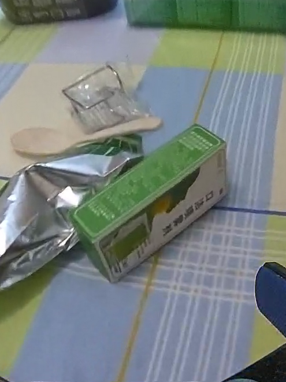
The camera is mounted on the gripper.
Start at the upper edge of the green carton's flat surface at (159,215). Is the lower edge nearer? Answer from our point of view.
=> No
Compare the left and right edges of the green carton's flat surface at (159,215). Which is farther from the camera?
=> Right
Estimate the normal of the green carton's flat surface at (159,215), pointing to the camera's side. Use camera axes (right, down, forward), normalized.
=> [0.61, 0.51, -0.61]
